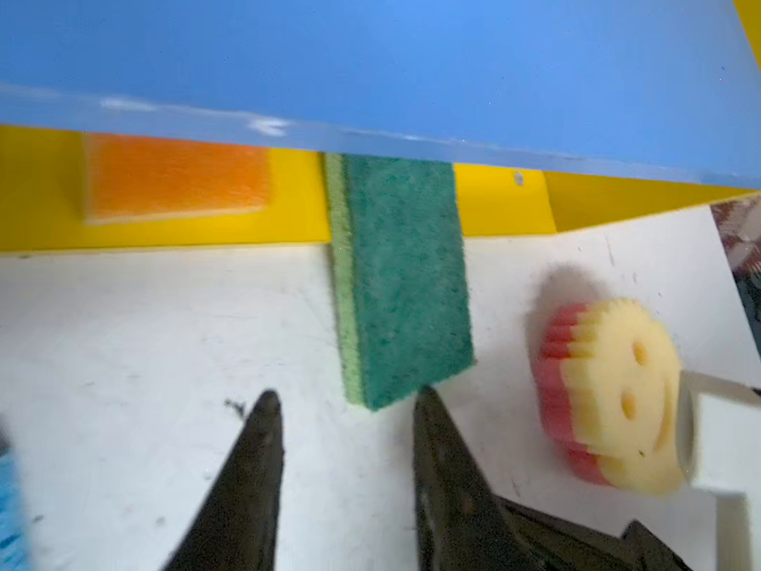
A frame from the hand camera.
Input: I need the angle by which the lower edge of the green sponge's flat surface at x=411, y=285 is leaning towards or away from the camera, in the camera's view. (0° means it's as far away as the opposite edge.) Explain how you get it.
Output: Normal (right, down, forward): [0.62, 0.06, -0.78]
Result: 4° away from the camera.
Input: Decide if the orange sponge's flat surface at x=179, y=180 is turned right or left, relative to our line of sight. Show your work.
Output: Normal (right, down, forward): [0.61, -0.01, -0.79]
Result: Right.
